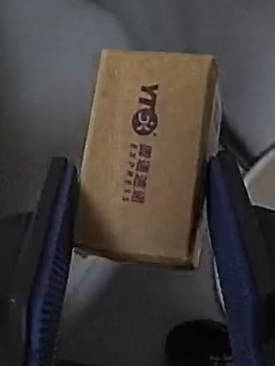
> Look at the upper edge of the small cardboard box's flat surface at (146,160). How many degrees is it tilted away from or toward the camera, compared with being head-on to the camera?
13° away
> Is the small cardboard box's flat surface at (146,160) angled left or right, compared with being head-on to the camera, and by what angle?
6° left
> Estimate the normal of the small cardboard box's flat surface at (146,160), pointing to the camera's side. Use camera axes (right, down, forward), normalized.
(-0.12, -0.18, -0.98)
